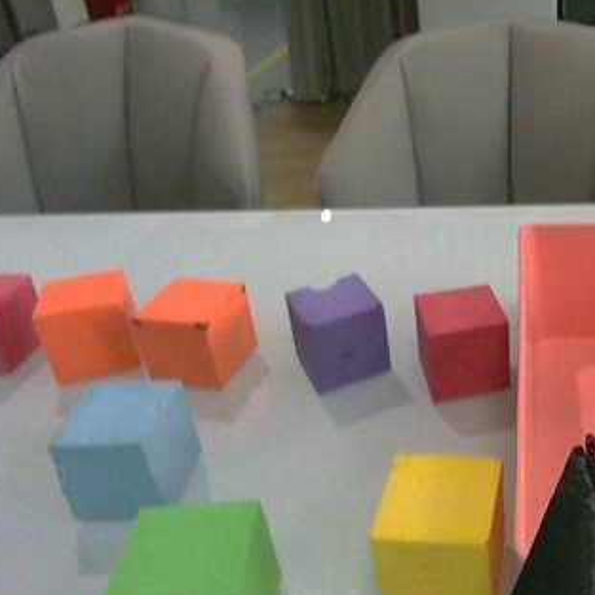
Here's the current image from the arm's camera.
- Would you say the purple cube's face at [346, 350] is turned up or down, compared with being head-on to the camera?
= Down.
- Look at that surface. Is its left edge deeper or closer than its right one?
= Closer.
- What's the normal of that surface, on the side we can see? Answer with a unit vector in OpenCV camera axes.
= x=0.28, y=0.46, z=-0.84
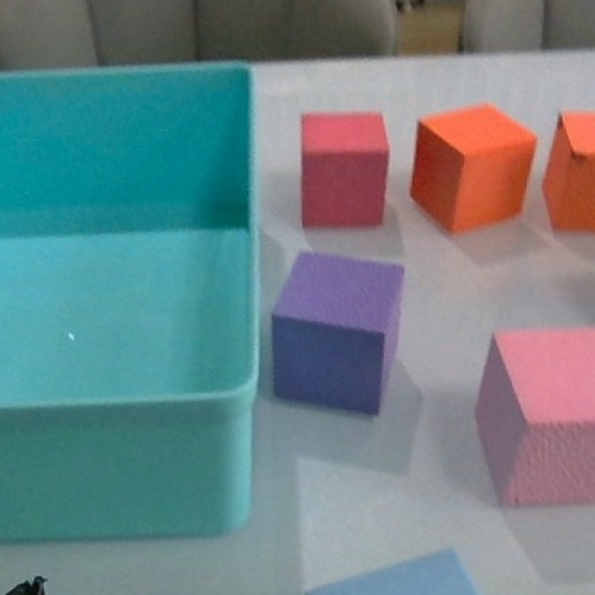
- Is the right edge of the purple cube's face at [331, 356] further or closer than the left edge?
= Closer.
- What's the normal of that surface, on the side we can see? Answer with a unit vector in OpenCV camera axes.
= x=-0.24, y=0.63, z=-0.74
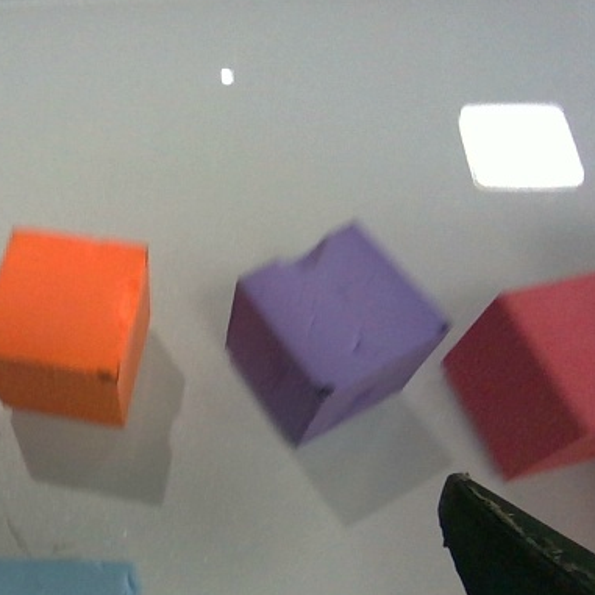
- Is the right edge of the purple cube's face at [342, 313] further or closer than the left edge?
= Further.
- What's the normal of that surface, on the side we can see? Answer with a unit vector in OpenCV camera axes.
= x=0.17, y=-0.51, z=-0.84
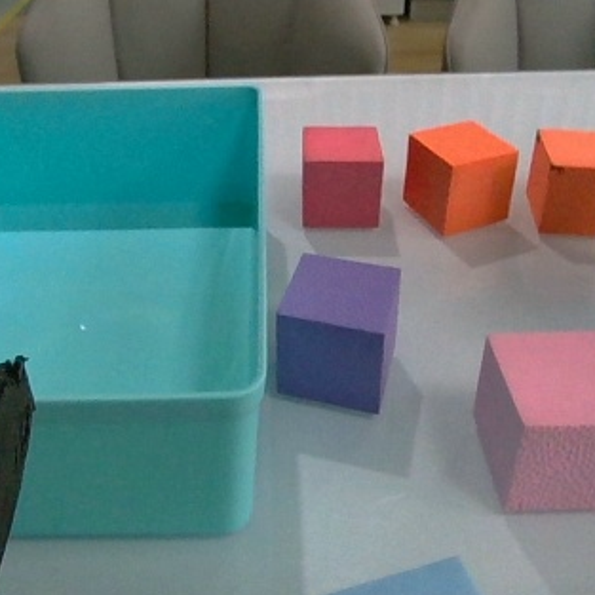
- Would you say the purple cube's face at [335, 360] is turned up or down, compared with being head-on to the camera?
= Down.
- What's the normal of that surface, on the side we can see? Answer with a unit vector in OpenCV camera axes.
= x=-0.25, y=0.64, z=-0.72
